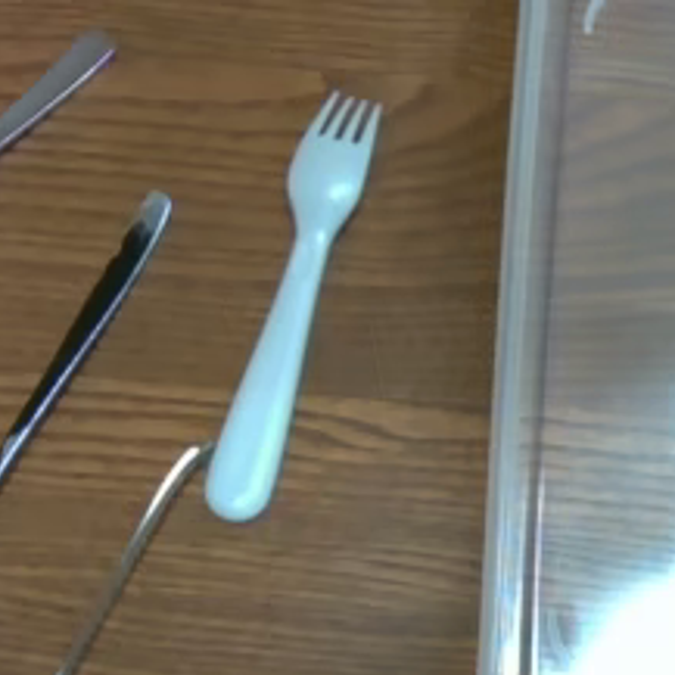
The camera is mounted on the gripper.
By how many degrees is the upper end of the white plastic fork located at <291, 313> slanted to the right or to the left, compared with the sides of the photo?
16 deg right.

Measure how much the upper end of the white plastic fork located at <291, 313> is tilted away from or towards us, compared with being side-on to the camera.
19 deg away.

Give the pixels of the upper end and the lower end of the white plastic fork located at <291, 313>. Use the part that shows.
<353, 94> and <234, 520>

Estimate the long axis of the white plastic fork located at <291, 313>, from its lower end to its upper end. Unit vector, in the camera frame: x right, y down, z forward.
(0.26, -0.91, 0.31)

